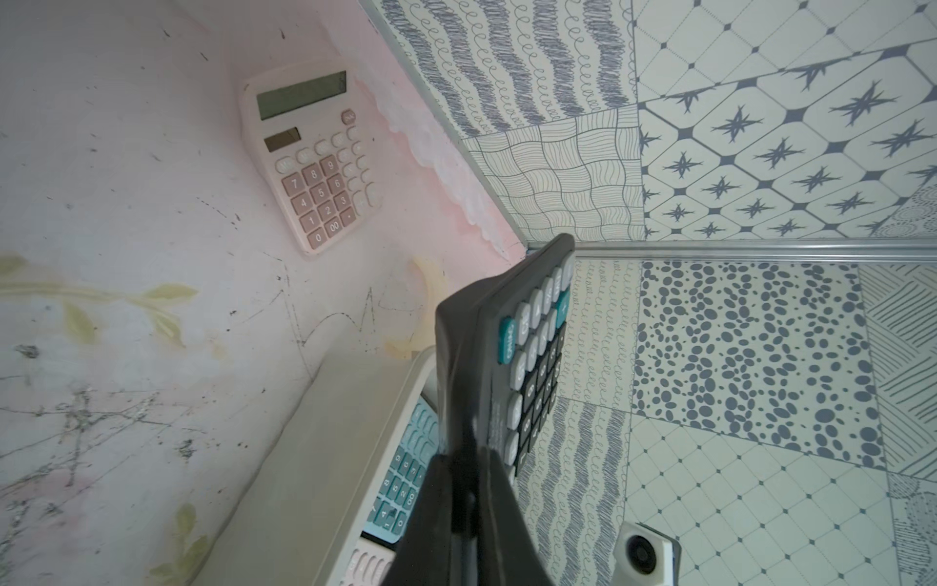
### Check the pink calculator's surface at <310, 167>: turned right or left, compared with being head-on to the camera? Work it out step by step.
Normal (right, down, forward): [0.89, 0.17, -0.43]
Result: right

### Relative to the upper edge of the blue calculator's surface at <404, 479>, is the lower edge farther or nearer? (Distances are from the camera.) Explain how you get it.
Normal (right, down, forward): [0.86, 0.07, -0.51]
Result: farther

